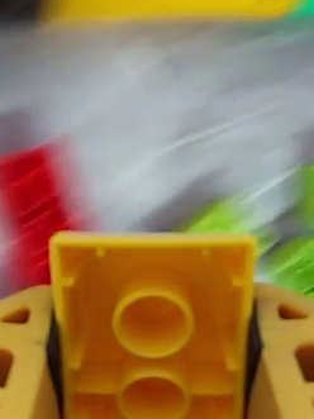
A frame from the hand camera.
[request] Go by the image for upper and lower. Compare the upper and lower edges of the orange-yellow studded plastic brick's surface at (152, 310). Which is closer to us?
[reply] The upper edge.
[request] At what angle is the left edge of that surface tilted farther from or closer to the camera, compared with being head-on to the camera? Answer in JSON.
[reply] {"direction": "farther", "degrees": 1}
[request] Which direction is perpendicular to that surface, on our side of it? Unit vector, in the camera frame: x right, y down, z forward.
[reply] x=-0.02, y=0.08, z=-1.00
